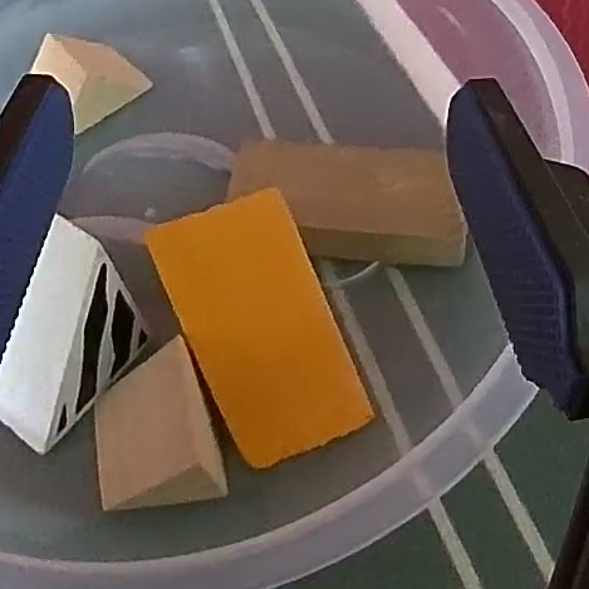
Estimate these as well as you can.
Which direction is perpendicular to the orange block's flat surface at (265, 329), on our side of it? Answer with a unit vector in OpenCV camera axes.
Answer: (0.18, 0.16, -0.97)
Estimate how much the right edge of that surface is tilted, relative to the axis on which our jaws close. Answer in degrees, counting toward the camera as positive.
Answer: -7
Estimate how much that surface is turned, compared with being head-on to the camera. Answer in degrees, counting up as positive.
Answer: -12
